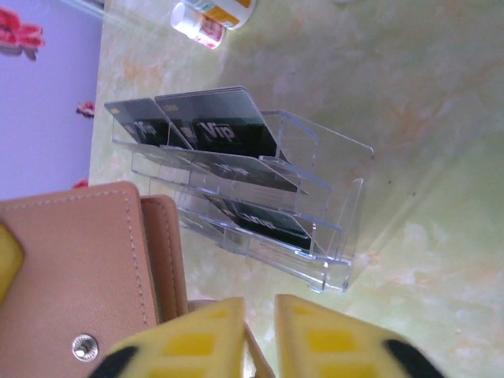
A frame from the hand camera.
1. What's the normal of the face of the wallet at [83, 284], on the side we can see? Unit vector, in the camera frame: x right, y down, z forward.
x=-0.04, y=0.11, z=-0.99
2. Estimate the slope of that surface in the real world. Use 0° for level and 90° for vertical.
43 degrees
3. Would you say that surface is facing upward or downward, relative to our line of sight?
downward
